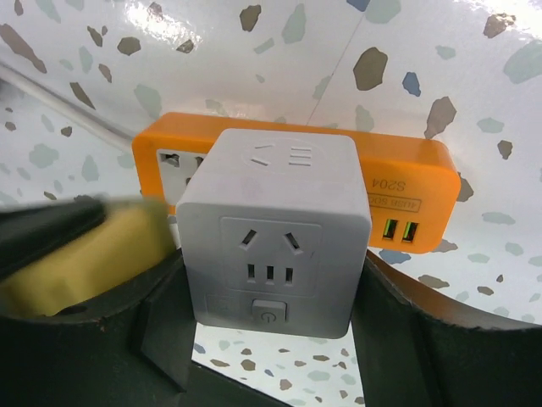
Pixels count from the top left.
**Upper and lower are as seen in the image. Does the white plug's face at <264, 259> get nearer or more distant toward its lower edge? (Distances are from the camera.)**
more distant

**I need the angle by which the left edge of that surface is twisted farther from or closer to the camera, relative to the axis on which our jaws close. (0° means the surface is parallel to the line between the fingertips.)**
farther from the camera by 5 degrees

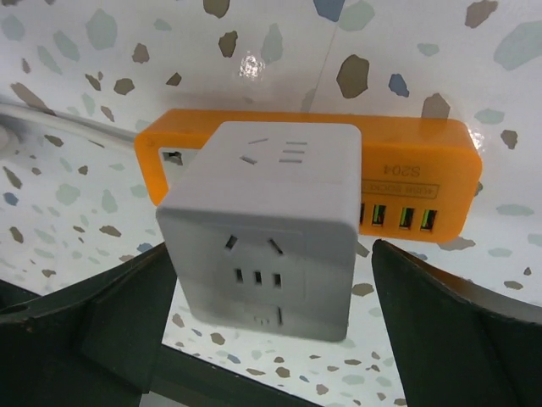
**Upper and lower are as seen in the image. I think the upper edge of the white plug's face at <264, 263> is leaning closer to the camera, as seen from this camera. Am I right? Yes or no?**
yes

